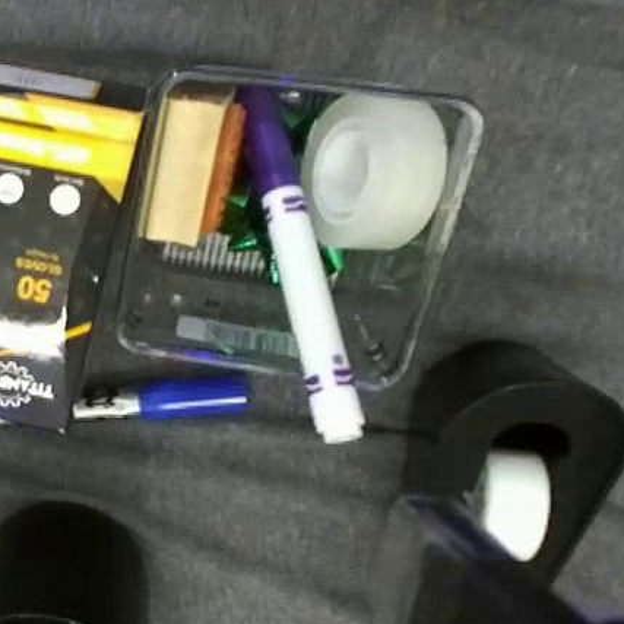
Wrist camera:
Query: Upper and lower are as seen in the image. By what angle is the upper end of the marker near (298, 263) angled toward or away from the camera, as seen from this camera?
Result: away from the camera by 22 degrees
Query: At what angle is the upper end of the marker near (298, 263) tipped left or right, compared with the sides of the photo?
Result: left by 15 degrees
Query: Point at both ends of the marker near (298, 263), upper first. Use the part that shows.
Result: (249, 83) and (346, 441)
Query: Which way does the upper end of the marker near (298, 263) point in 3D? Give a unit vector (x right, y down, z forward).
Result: [-0.25, -0.91, 0.32]
